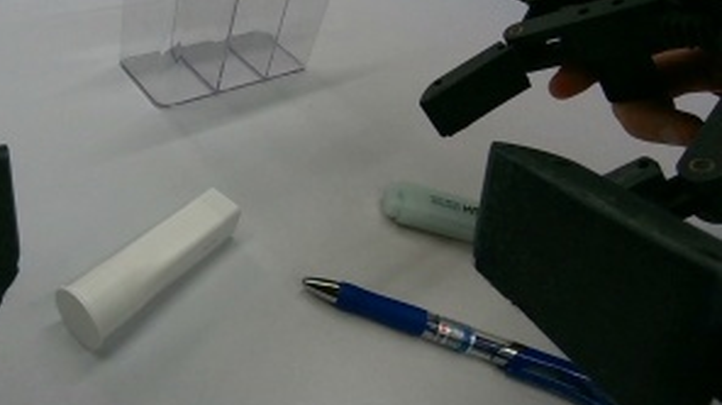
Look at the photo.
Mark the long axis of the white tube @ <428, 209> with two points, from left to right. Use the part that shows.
<382, 196> and <476, 222>
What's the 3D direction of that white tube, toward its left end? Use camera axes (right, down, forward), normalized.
[-0.95, -0.26, -0.19]
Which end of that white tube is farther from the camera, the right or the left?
Right.
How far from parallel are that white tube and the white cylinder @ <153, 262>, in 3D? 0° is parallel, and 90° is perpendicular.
64 degrees.
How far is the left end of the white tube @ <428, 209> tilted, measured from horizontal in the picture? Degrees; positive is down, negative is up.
-16
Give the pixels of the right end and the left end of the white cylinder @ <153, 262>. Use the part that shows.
<233, 202> and <66, 326>
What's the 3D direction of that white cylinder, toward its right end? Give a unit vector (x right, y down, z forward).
[0.43, -0.45, 0.78]
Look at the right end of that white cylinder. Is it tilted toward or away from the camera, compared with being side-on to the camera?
Away.
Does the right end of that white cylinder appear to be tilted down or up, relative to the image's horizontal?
Up.
